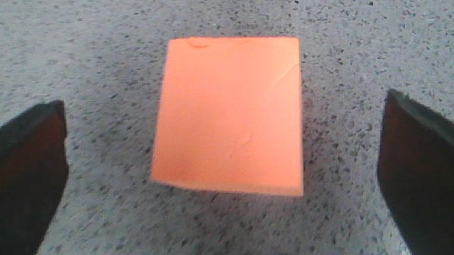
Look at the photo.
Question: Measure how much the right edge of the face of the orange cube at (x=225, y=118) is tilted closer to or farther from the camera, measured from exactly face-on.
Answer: Closer to the camera by 7 deg

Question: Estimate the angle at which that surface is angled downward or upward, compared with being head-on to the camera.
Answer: Upward by 14 deg

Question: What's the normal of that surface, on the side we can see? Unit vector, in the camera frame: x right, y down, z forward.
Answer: (-0.12, -0.23, -0.97)

